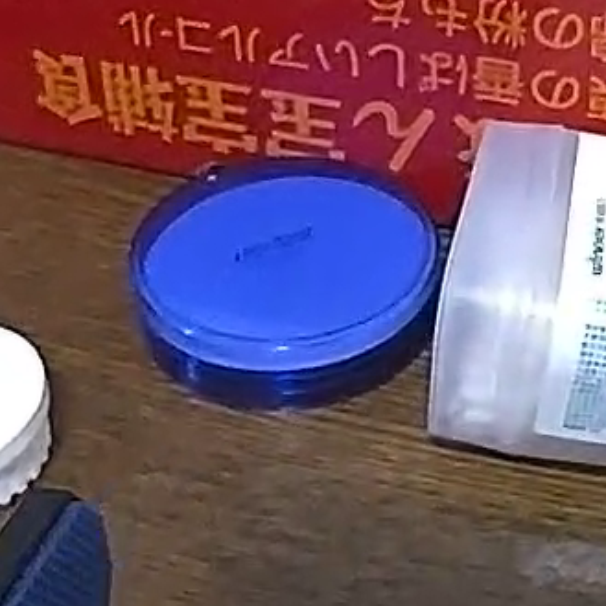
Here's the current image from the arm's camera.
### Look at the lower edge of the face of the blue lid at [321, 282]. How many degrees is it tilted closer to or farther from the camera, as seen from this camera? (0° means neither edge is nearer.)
closer to the camera by 48 degrees

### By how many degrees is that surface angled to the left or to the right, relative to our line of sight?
to the left by 5 degrees

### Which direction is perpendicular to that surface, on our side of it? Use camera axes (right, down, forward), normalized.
[-0.07, -0.73, -0.68]

